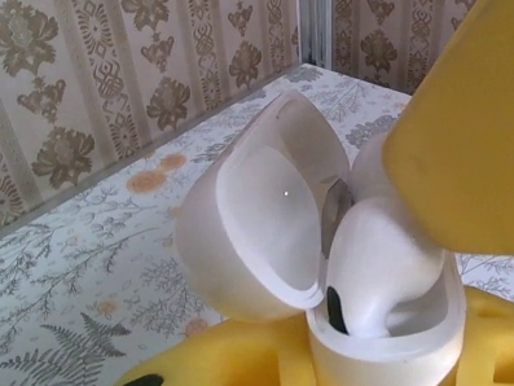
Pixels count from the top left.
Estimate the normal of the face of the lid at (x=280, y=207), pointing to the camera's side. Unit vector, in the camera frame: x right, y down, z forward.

[0.75, -0.50, -0.43]

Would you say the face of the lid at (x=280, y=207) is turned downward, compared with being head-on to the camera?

No

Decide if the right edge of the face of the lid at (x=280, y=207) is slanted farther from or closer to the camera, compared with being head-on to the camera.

Farther

